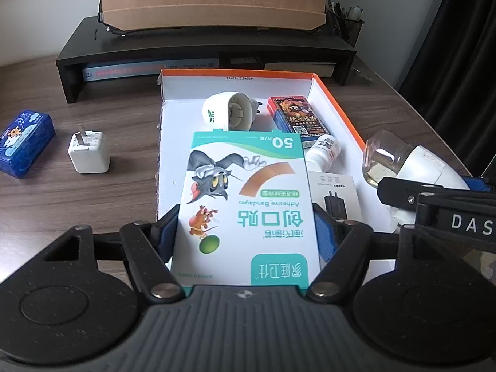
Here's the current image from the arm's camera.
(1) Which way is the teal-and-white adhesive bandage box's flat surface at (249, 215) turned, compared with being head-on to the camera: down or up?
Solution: up
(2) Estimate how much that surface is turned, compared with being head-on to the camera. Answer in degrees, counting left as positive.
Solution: -2
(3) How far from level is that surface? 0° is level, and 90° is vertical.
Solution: 7 deg
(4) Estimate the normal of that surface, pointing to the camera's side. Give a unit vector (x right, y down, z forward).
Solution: (0.03, -0.56, -0.83)
